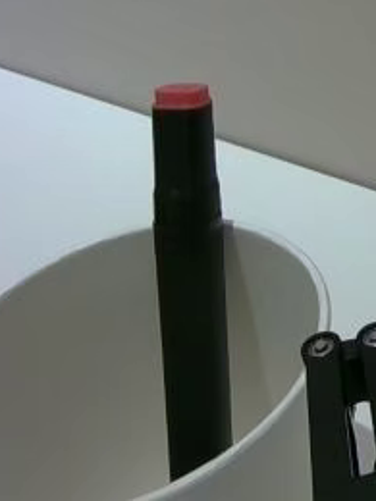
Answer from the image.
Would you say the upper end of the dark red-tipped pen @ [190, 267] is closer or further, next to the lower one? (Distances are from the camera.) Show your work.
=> Ends: upper [181, 83]; lower [199, 471]
Axis, lower to upper (right, down, forward): (-0.09, -0.93, -0.35)
Result: Closer
